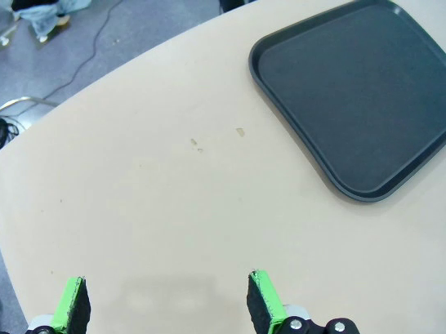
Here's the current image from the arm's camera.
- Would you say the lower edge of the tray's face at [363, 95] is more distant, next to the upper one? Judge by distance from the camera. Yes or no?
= No.
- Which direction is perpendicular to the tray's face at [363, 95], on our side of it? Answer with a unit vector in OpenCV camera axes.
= [-0.05, -0.31, -0.95]
